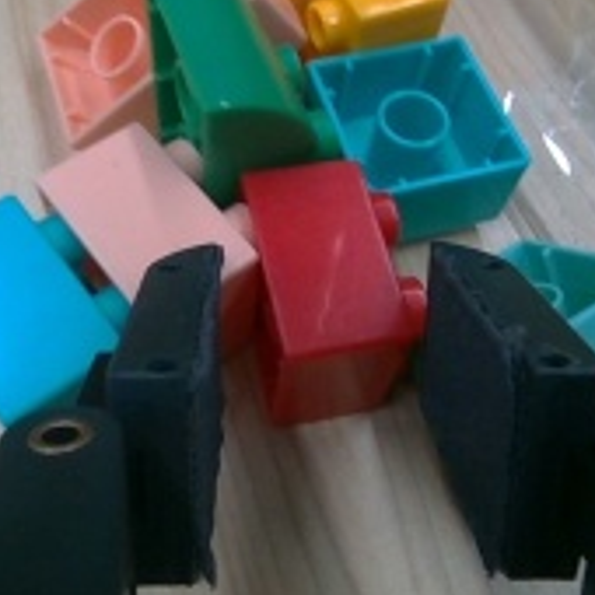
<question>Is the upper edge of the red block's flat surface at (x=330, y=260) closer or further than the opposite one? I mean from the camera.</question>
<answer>Further.</answer>
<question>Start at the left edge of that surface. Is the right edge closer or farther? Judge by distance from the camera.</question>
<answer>Farther.</answer>
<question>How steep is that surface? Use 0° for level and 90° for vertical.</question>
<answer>3 deg.</answer>
